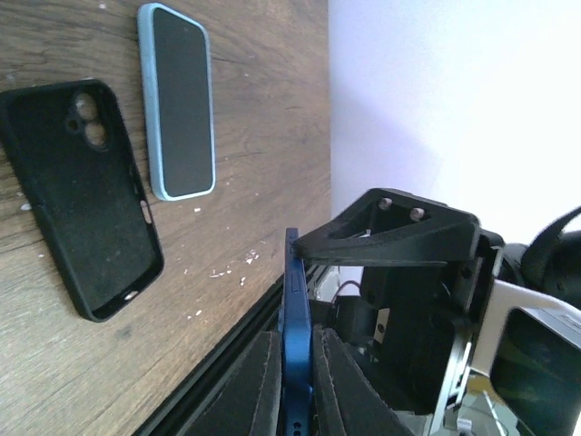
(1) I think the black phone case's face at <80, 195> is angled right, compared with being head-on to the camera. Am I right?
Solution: yes
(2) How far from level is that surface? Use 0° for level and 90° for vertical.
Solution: 1°
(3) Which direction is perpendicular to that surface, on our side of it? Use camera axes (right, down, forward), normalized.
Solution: x=0.93, y=0.05, z=-0.37
